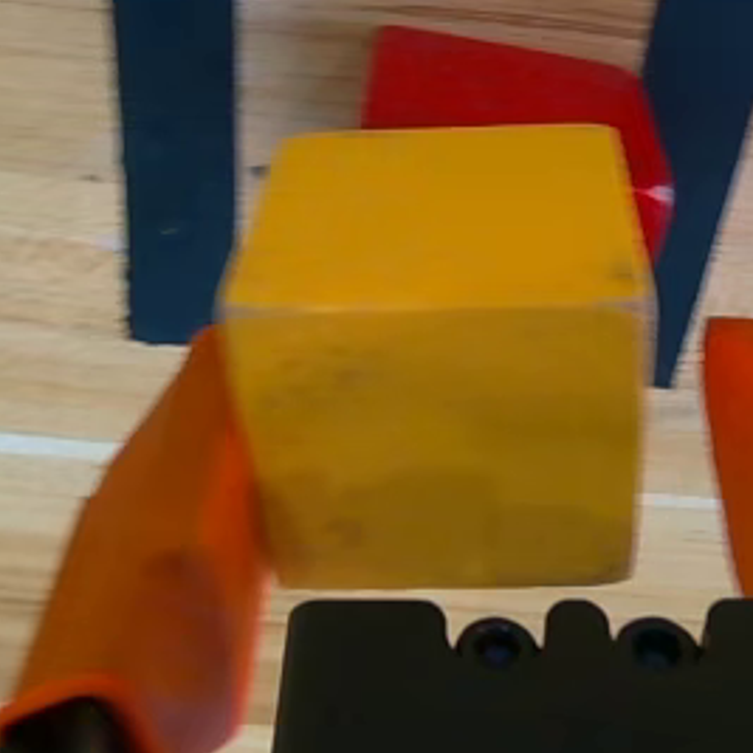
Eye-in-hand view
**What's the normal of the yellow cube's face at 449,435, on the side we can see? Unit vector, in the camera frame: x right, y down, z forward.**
(-0.06, 0.59, -0.80)

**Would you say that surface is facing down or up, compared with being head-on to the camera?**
Down

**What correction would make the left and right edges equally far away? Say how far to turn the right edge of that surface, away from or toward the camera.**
0 degrees

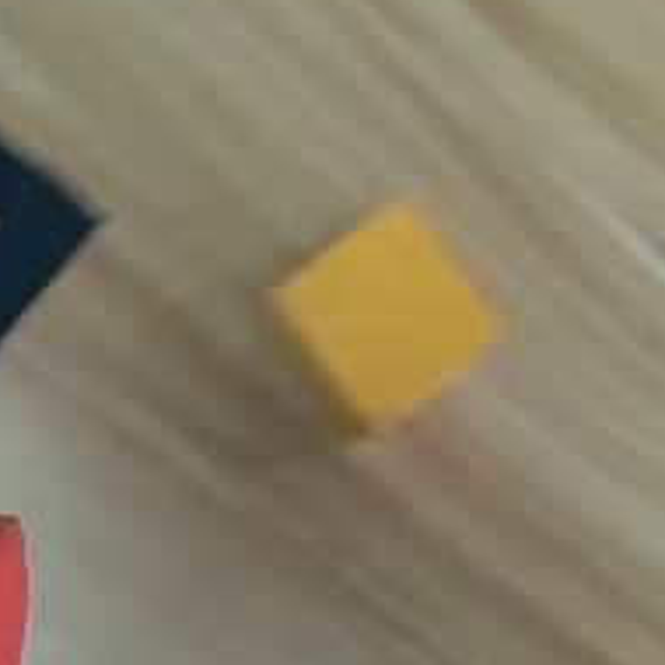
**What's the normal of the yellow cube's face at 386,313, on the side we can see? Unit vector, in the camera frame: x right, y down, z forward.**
(0.16, -0.12, -0.98)

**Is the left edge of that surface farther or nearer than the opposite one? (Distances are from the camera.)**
Nearer

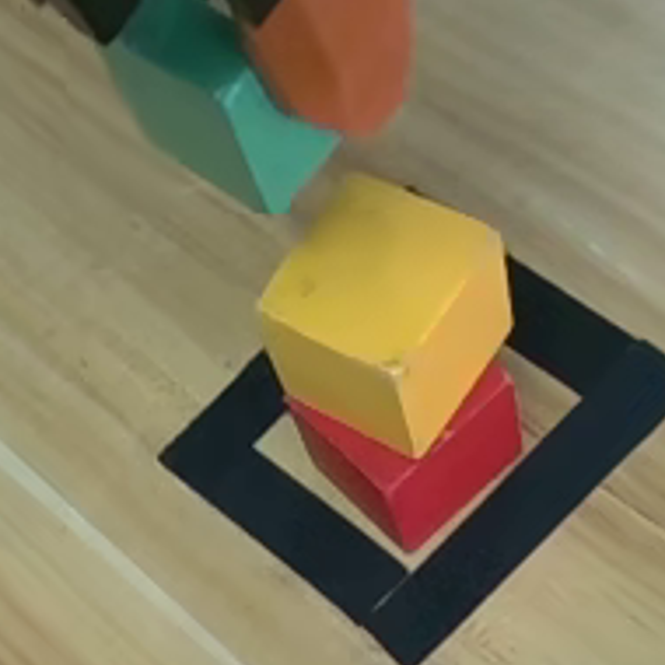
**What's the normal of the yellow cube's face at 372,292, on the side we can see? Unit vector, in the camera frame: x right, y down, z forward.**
(-0.21, -0.52, -0.83)

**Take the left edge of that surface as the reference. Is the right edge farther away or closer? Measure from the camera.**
Closer

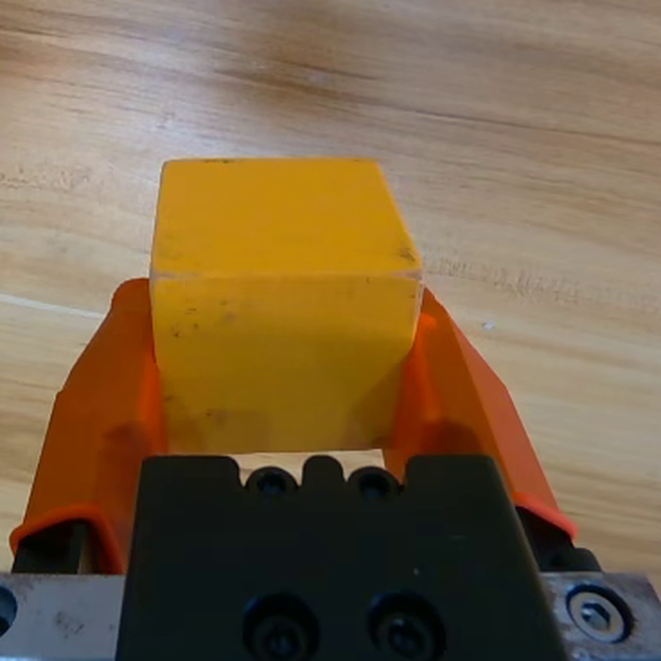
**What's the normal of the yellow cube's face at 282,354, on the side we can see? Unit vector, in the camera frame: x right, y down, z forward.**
(0.22, 0.57, -0.79)

